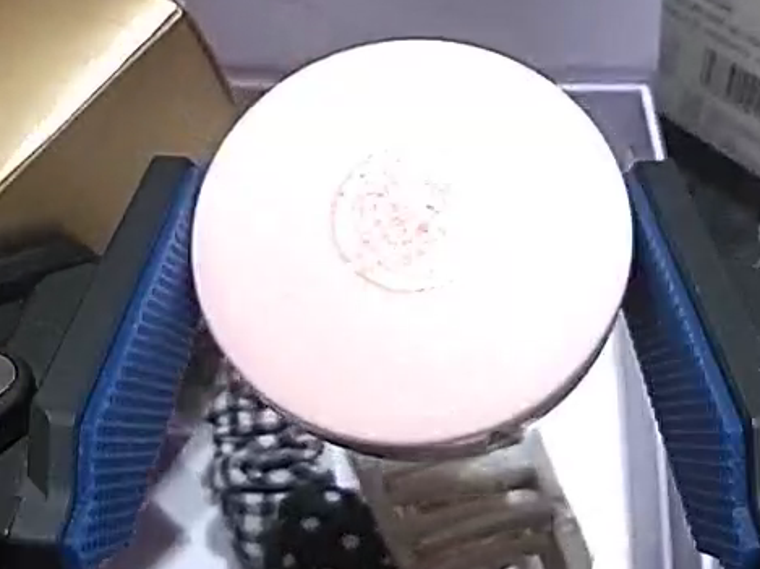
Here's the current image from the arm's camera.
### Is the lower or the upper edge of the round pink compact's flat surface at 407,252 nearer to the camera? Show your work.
Normal (right, down, forward): x=-0.09, y=-0.31, z=-0.95
Result: the lower edge

